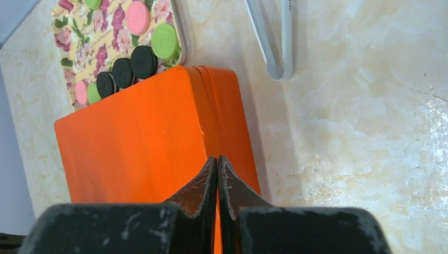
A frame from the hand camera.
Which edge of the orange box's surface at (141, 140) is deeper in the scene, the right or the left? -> The left edge
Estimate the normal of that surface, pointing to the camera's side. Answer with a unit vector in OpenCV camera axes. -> (-0.56, 0.16, -0.81)
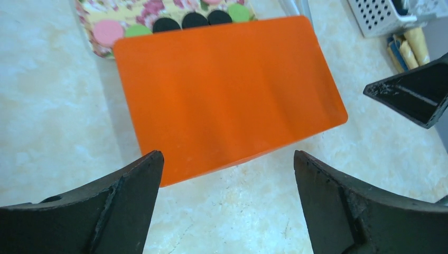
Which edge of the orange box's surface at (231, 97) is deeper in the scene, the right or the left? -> The right edge
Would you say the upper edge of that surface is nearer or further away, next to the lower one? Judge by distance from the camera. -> Further away
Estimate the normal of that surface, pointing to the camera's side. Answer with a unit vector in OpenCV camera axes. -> (0.26, -0.22, -0.94)
